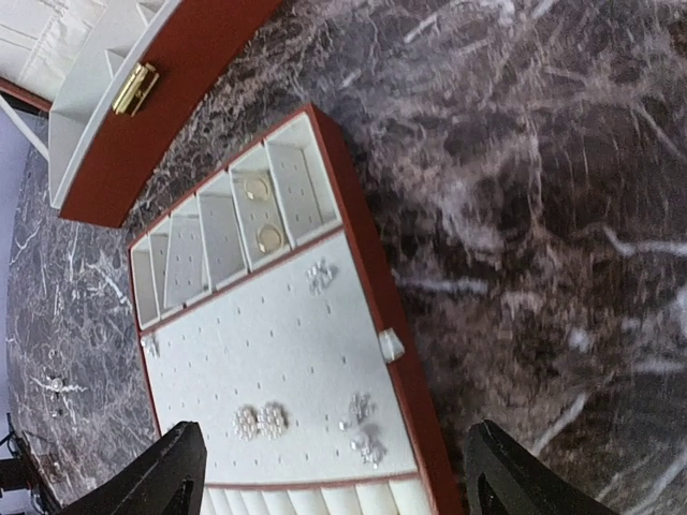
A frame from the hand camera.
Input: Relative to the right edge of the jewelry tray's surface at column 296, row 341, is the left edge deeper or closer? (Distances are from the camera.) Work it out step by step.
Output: Normal (right, down, forward): [-0.50, -0.13, -0.86]
Result: Deeper
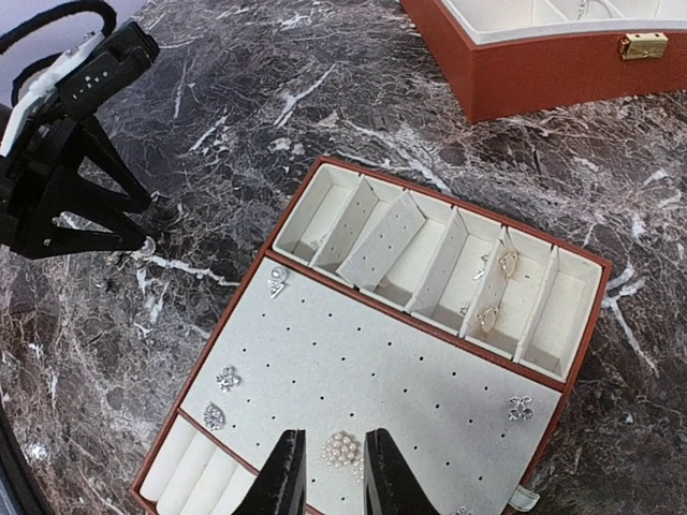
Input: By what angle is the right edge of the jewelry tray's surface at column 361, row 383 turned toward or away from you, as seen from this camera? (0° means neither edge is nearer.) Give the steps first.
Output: Normal (right, down, forward): [-0.26, -0.37, -0.89]
Result: Toward by 12 deg
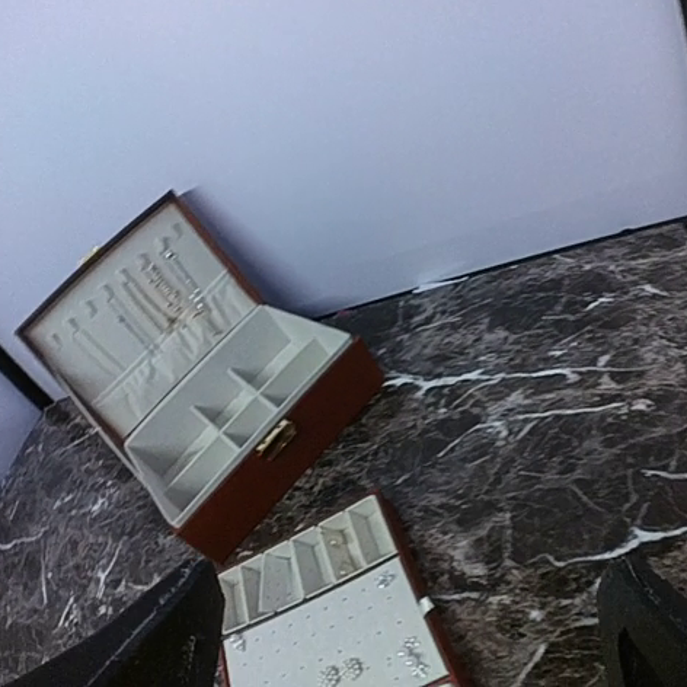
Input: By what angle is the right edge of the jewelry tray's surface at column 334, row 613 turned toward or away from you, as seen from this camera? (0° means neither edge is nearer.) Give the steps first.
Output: Normal (right, down, forward): [-0.47, -0.70, -0.54]
Result: Toward by 32 deg
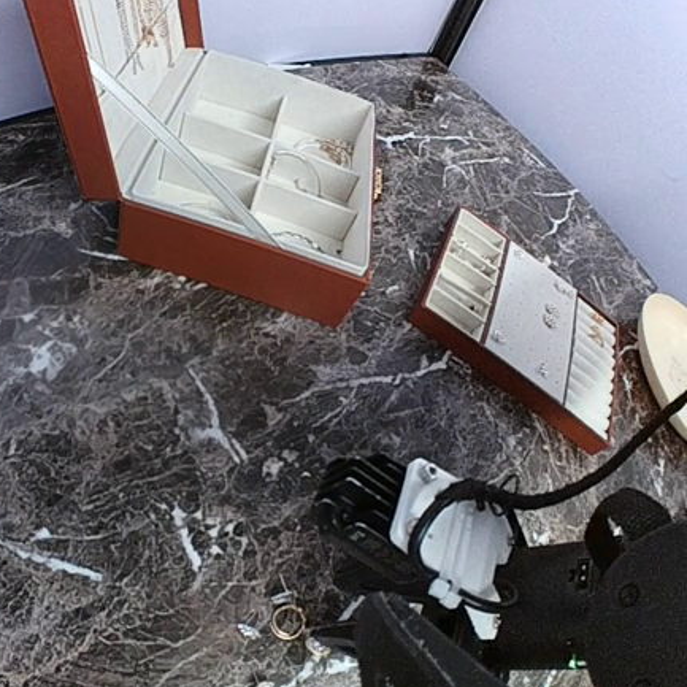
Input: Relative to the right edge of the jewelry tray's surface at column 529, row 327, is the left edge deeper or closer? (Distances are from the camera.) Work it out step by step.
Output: Normal (right, down, forward): [0.38, -0.50, -0.78]
Result: Closer
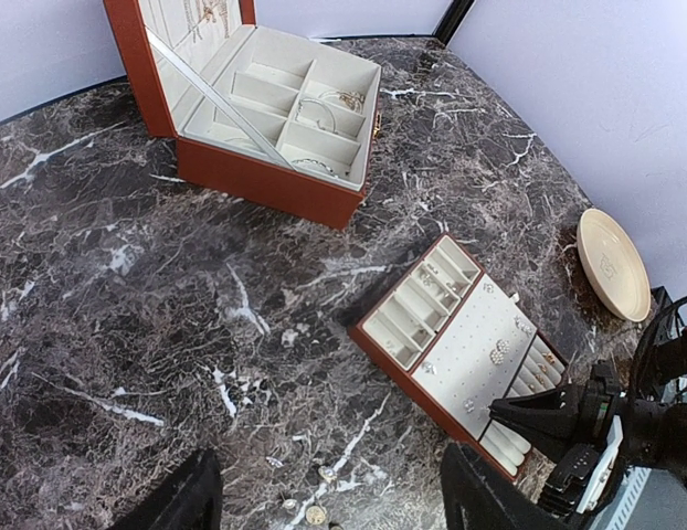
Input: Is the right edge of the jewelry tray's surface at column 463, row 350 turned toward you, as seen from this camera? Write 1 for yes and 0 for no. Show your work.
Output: Normal (right, down, forward): [0.31, -0.45, -0.83]
Result: 0
